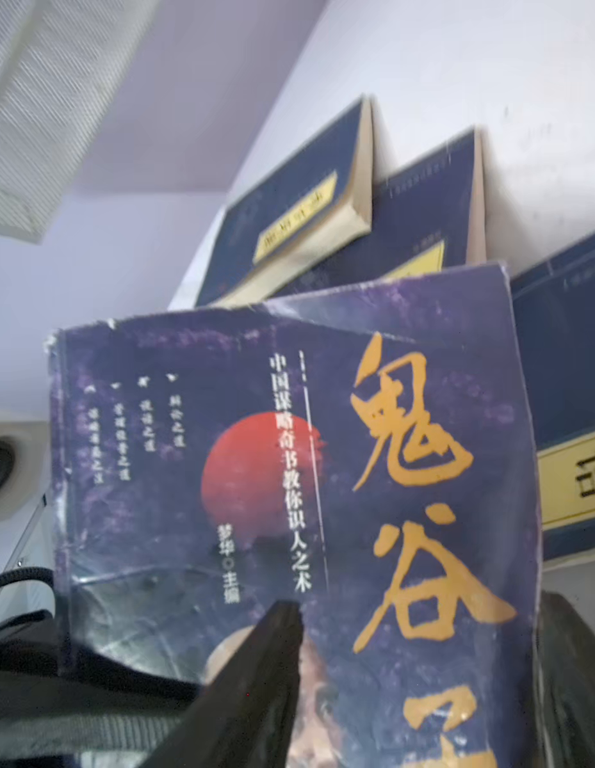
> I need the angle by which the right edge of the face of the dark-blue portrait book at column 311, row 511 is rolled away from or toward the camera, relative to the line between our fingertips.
9° toward
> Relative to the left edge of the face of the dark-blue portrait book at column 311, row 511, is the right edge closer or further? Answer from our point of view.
closer
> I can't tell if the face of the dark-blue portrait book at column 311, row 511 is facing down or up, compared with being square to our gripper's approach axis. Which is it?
up
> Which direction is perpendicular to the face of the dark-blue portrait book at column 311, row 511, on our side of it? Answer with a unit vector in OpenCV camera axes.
(-0.40, -0.09, -0.91)
